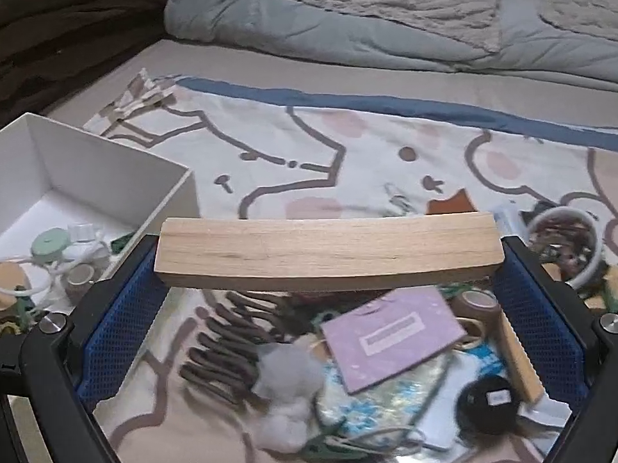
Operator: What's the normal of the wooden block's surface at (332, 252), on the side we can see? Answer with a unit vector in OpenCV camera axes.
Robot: (-0.02, -0.44, -0.90)
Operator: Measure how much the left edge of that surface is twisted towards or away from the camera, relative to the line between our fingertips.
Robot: 2° towards the camera
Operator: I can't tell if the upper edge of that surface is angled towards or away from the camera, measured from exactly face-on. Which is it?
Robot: Away from the camera
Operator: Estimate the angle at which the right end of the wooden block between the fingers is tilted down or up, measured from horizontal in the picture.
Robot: 0°
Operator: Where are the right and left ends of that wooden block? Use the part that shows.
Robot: (502, 247) and (155, 248)
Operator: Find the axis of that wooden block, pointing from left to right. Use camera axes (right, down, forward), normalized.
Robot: (1.00, 0.00, -0.02)
